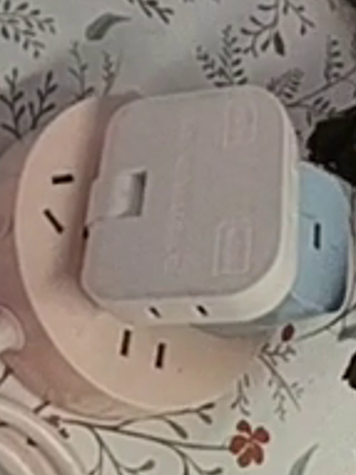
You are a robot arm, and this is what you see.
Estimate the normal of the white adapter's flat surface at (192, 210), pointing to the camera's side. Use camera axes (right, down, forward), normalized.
(-0.28, -0.43, -0.86)
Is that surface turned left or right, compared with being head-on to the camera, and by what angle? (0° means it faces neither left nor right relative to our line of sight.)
left by 17 deg
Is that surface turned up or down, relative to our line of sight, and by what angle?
up by 28 deg
